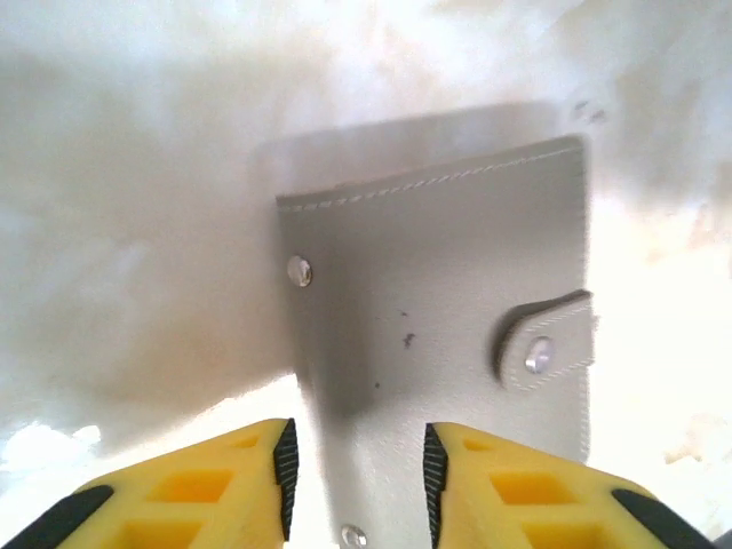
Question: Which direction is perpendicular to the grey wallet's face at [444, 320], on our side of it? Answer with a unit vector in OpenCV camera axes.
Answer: (0.38, 0.18, -0.90)

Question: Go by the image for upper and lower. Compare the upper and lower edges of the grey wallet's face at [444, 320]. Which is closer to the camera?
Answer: upper

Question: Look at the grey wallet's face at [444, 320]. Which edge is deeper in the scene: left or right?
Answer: right

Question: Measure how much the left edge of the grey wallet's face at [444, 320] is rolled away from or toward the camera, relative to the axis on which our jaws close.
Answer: 22° toward

